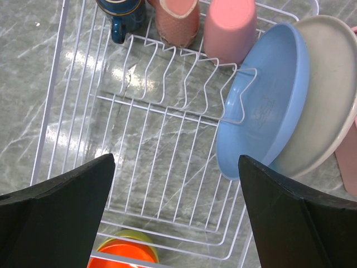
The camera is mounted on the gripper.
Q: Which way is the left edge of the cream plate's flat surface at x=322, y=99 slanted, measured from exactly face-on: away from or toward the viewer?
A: away from the viewer
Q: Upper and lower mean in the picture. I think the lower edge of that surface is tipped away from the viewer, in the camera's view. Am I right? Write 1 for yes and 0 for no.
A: 0
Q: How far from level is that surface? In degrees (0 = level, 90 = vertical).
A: 74 degrees
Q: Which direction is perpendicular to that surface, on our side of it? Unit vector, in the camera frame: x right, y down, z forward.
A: (-0.92, -0.22, -0.31)
